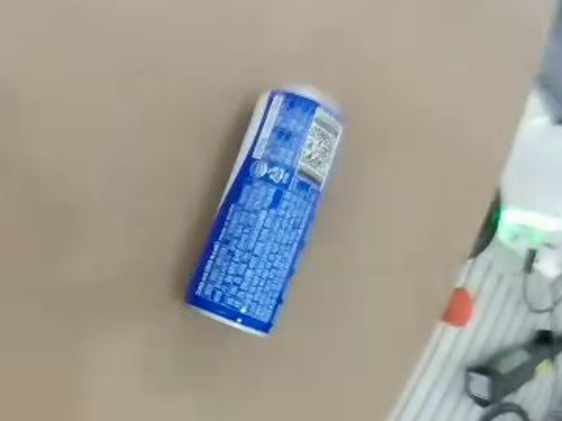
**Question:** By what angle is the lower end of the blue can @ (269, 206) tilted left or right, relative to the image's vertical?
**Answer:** 20° left

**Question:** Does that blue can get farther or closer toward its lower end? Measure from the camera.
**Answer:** Closer

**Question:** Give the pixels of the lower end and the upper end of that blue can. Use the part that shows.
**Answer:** (226, 323) and (310, 88)

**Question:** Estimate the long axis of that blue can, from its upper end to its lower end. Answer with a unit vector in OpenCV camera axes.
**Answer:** x=-0.34, y=0.92, z=-0.21

